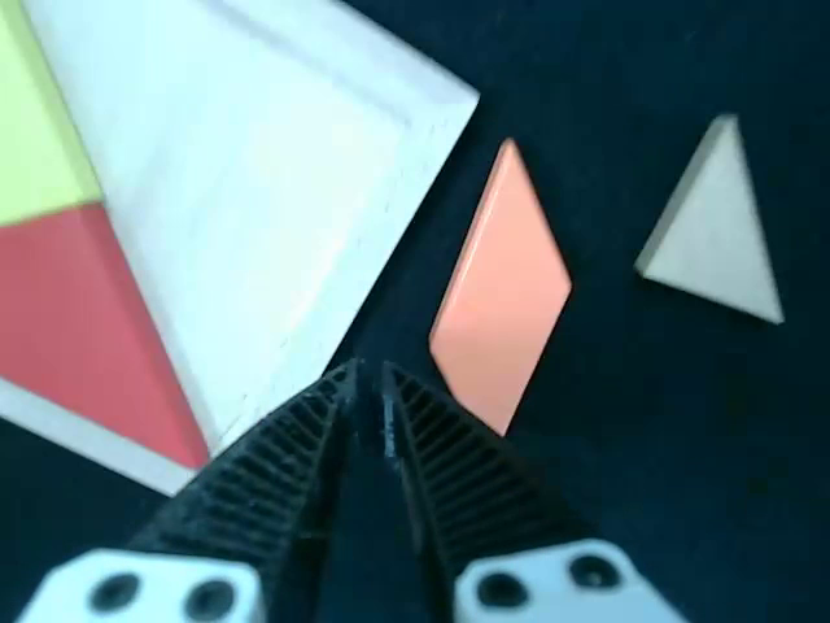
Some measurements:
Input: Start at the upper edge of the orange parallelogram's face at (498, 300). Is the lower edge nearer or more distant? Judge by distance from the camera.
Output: more distant
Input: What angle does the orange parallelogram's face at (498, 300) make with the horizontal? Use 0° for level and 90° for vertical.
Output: 1°
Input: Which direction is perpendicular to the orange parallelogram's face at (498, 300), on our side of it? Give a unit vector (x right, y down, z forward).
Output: x=0.03, y=0.35, z=-0.93
